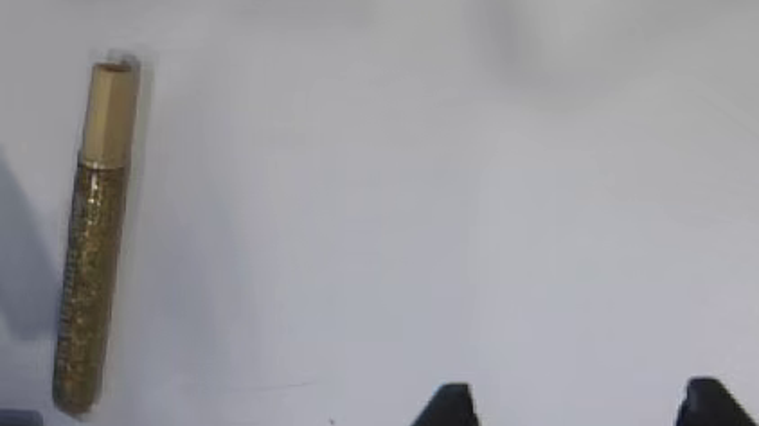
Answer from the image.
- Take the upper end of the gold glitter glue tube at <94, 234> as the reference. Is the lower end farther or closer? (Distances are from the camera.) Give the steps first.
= Ends: lower <73, 414>; upper <115, 58>
Axis, upper to lower (right, down, forward): x=-0.20, y=0.92, z=0.34
Result: farther
